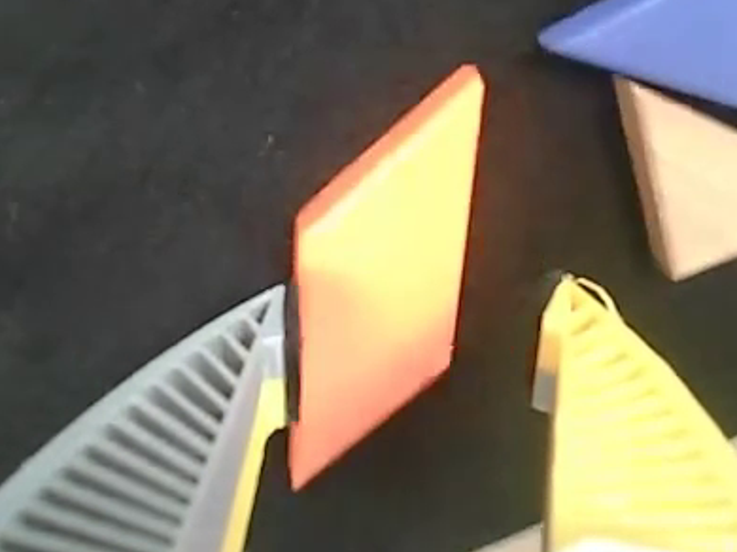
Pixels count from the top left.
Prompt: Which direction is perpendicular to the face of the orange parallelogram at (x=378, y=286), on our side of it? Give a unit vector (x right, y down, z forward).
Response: [0.33, 0.52, -0.79]

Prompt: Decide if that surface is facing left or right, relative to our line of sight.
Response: Right

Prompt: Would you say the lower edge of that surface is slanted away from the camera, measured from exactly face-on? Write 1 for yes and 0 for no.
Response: 1

